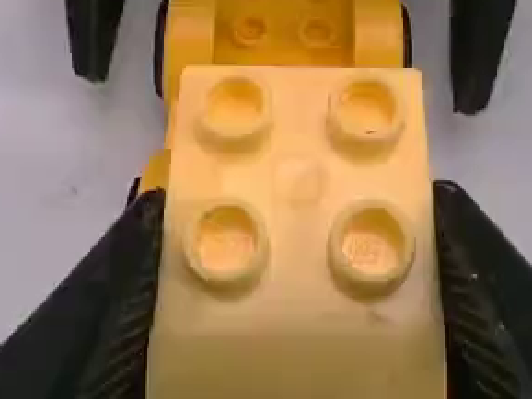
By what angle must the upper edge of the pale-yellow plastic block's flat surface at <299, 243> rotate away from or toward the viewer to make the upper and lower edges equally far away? Turn it 10° toward the viewer.
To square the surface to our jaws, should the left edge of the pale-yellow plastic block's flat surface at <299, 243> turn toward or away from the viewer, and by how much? 0°.
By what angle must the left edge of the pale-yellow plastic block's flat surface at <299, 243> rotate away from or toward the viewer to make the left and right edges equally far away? Turn it 1° toward the viewer.
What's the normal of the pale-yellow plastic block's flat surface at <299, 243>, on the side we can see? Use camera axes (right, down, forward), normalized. x=-0.05, y=-0.23, z=-0.97
